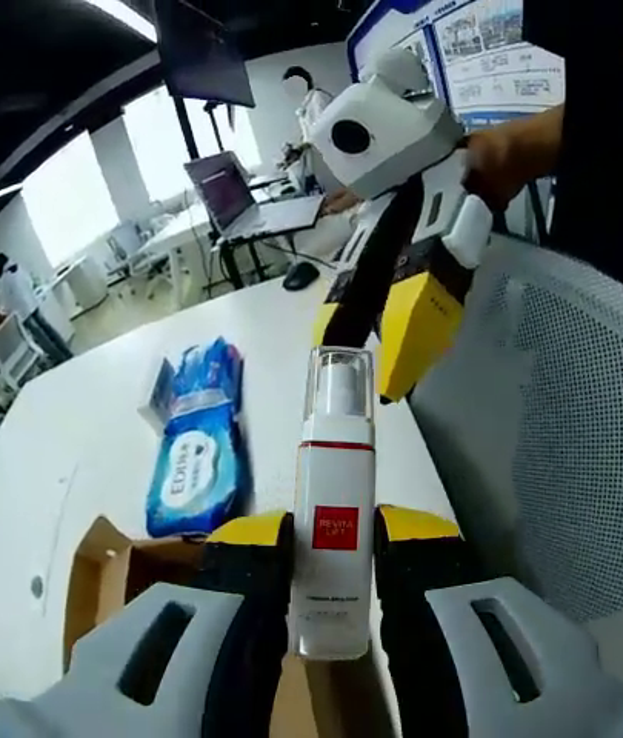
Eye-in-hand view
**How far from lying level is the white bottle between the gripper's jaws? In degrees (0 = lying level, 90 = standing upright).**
18 degrees

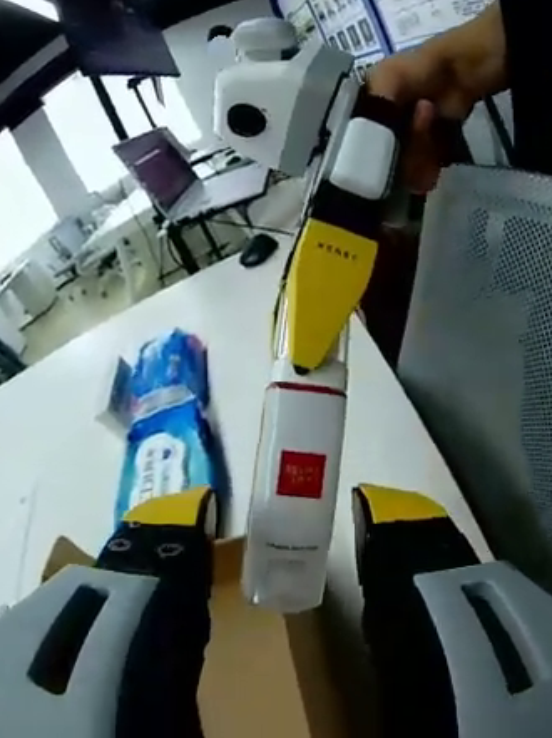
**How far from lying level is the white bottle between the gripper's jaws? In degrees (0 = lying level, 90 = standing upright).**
27 degrees

